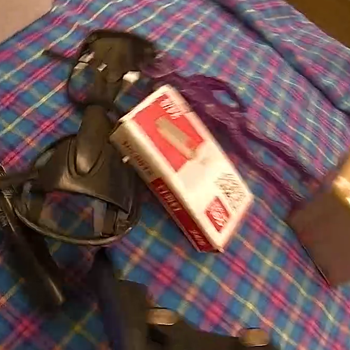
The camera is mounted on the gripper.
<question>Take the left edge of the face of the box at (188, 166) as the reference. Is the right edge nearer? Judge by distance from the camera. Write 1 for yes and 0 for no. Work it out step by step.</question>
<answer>Normal (right, down, forward): x=0.58, y=-0.28, z=-0.77
Result: 0</answer>
